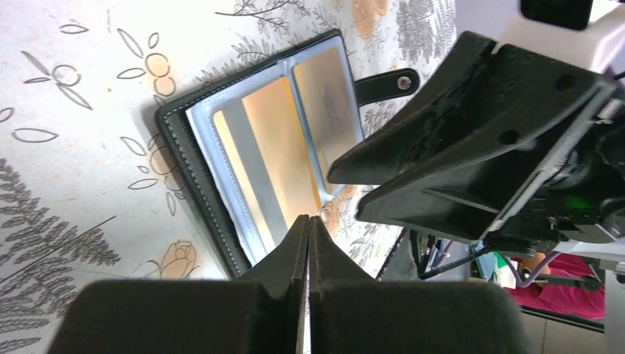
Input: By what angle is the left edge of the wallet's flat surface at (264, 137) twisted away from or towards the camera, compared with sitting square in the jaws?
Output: 56 deg towards
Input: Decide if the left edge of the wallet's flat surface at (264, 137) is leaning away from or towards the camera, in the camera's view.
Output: Towards
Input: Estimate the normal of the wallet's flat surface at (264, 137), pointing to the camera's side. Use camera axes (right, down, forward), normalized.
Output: x=0.83, y=0.05, z=-0.56
